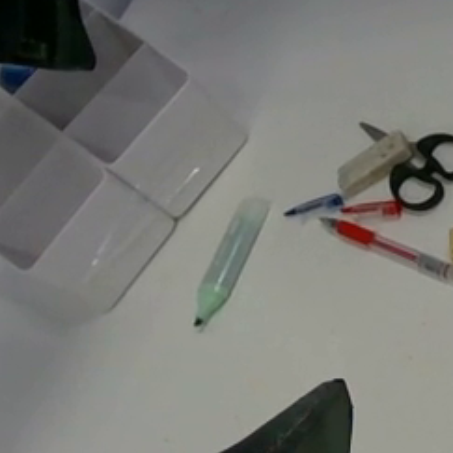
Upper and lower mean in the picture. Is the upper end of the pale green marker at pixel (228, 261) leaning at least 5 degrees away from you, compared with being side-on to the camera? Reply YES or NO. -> YES
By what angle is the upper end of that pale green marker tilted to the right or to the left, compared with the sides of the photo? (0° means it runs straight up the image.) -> right by 26 degrees
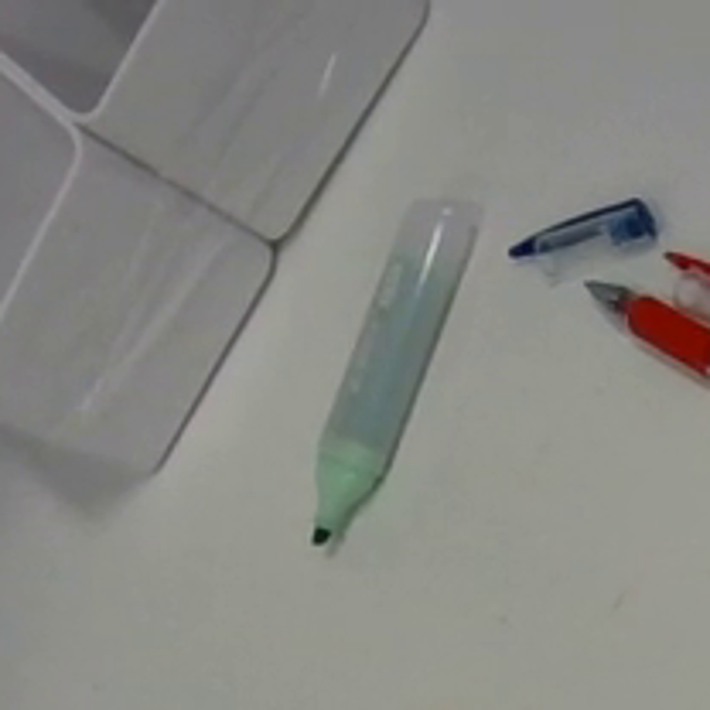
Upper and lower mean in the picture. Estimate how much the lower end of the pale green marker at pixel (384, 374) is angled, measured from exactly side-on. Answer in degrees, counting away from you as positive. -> -6
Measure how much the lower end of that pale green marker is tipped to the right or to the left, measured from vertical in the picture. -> left by 21 degrees
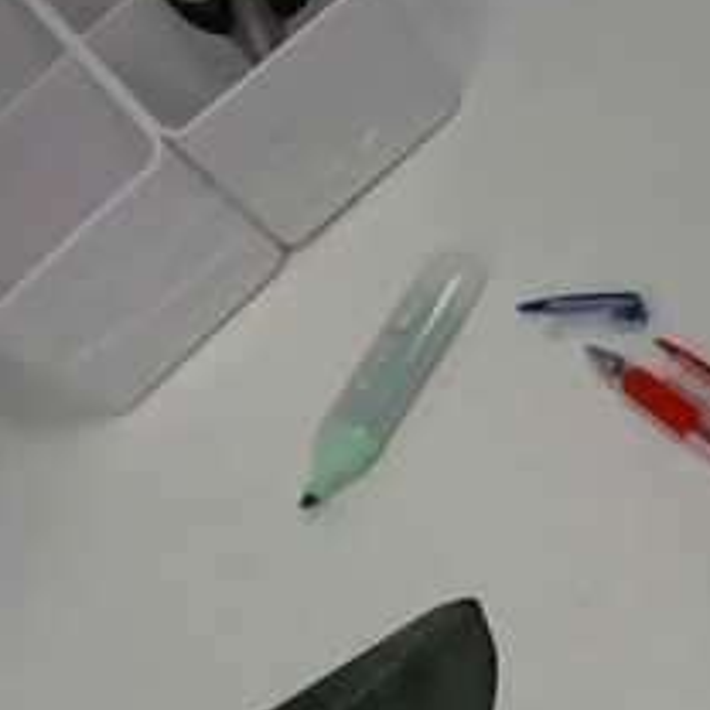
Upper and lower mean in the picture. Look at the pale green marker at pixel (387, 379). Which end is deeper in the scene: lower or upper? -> upper
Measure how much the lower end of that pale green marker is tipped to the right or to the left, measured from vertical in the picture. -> left by 33 degrees
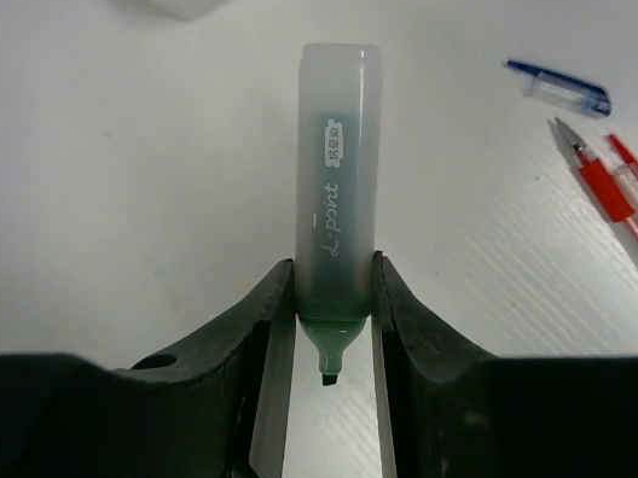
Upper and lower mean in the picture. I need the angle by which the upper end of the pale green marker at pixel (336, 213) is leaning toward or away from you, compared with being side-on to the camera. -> toward by 9 degrees
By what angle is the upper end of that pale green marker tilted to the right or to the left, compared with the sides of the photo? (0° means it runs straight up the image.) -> right by 2 degrees
